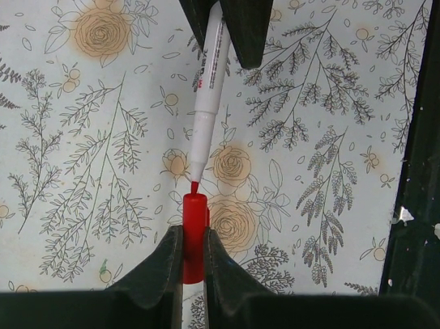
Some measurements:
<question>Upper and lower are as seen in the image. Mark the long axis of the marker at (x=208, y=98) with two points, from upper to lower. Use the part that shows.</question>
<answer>(x=223, y=1) and (x=195, y=181)</answer>
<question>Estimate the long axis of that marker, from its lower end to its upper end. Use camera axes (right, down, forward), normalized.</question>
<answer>x=0.16, y=-0.98, z=-0.10</answer>
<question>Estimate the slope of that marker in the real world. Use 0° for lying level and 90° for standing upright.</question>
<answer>20°</answer>
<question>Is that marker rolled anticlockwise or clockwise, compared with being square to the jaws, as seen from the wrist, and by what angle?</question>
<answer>Clockwise by 11°</answer>
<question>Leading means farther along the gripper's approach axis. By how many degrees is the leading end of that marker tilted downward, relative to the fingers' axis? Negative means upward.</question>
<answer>-52</answer>
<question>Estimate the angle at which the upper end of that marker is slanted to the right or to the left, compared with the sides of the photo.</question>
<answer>Right by 9°</answer>
